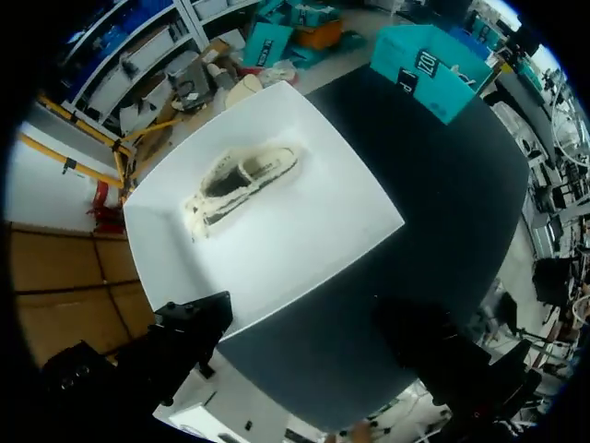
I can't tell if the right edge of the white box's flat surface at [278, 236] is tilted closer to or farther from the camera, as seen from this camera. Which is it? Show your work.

Normal (right, down, forward): [-0.10, -0.16, -0.98]
Result: closer

